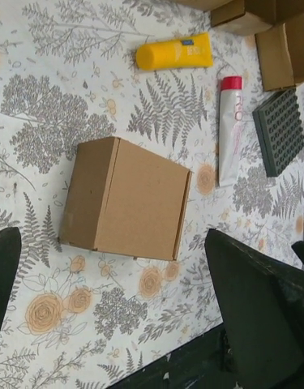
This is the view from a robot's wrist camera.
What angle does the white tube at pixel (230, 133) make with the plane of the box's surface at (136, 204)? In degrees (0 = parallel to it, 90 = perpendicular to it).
6°.
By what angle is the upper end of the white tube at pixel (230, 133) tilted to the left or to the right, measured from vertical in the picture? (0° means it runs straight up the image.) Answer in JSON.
{"direction": "right", "degrees": 2}
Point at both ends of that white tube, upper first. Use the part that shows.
(232, 76) and (228, 187)
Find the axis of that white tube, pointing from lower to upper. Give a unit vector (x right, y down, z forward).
[-0.01, -0.98, -0.22]
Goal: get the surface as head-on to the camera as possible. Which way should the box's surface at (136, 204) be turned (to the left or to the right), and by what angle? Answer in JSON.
{"turn": "left", "degrees": 43}
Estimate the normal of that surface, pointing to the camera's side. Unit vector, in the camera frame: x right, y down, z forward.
[0.72, 0.04, -0.70]
